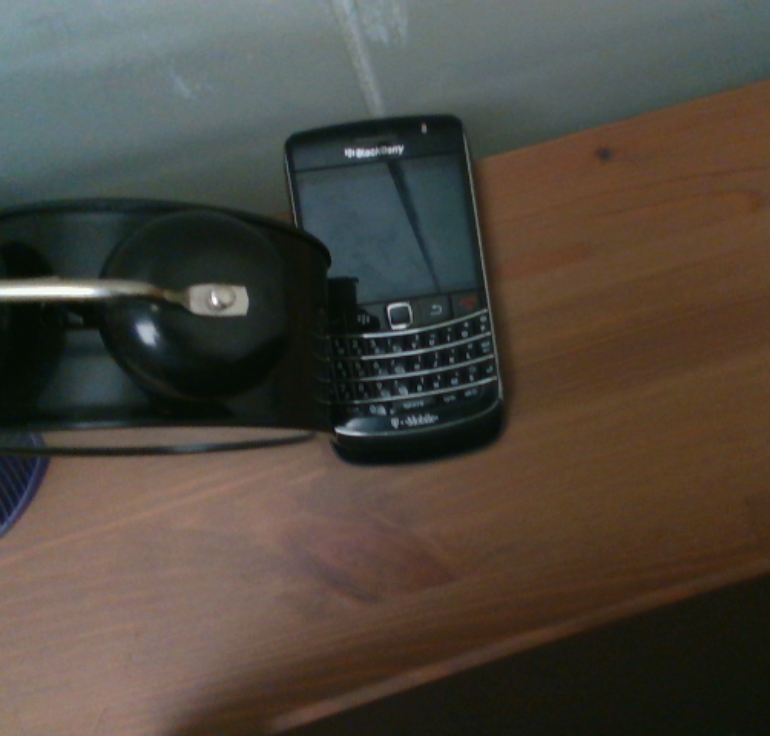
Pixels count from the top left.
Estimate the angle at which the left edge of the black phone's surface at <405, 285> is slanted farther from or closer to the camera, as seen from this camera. 0 deg
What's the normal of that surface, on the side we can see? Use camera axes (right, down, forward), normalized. [-0.03, 0.01, -1.00]
